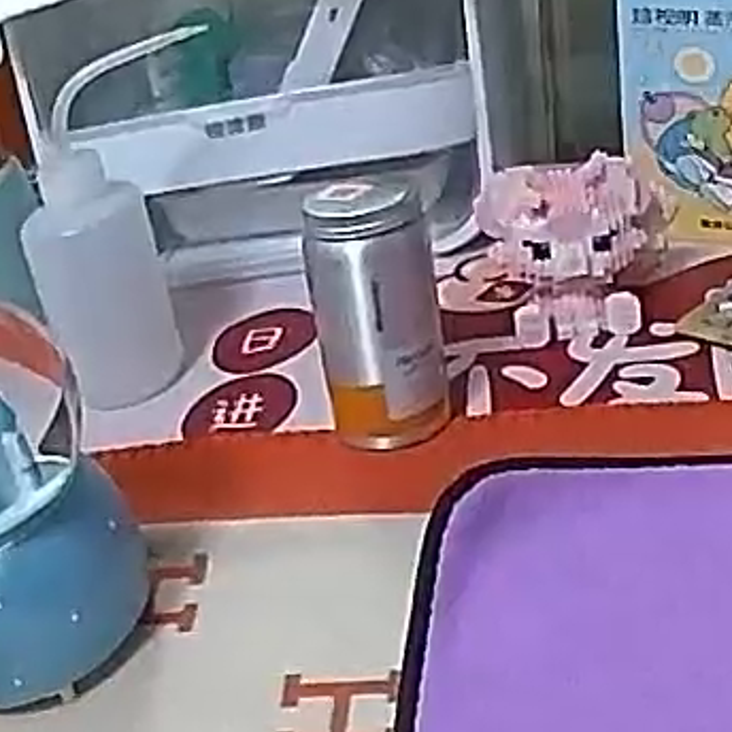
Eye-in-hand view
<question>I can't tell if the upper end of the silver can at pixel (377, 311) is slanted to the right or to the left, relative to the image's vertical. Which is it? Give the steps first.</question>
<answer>Ends: upper (358, 177); lower (398, 445)
Result: to the left</answer>
